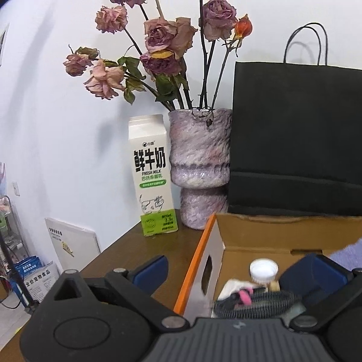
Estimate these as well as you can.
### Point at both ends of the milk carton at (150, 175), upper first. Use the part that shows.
(144, 115) and (161, 234)

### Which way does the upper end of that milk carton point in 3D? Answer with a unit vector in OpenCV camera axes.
(-0.12, -0.96, -0.24)

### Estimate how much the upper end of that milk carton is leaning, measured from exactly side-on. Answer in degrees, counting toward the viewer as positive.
12

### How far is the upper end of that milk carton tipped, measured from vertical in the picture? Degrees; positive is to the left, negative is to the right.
8

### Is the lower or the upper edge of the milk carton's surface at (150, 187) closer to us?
Upper.

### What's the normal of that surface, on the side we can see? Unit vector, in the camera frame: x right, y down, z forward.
(0.18, 0.24, -0.96)

